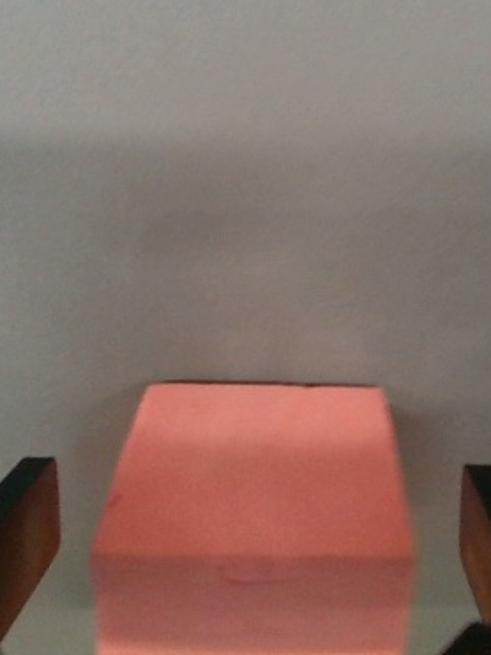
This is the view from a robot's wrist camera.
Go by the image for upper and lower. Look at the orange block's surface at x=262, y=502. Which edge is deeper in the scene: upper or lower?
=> Upper.
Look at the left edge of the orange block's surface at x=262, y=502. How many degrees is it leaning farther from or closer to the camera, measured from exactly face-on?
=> 1° closer.
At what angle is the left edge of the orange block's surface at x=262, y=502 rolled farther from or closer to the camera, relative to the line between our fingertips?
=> 4° closer.
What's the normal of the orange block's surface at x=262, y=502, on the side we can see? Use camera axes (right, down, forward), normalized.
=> (0.01, -0.88, -0.47)
